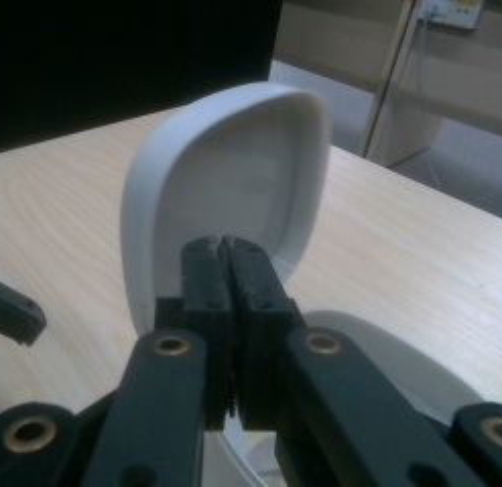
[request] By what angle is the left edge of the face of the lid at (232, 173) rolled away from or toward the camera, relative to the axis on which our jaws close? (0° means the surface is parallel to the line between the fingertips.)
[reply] Toward by 40°.
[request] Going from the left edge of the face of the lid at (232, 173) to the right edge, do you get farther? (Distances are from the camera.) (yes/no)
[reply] Yes.
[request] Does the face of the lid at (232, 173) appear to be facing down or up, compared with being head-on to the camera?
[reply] Down.
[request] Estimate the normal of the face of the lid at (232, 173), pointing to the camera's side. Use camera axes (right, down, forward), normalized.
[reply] [0.72, 0.55, -0.42]
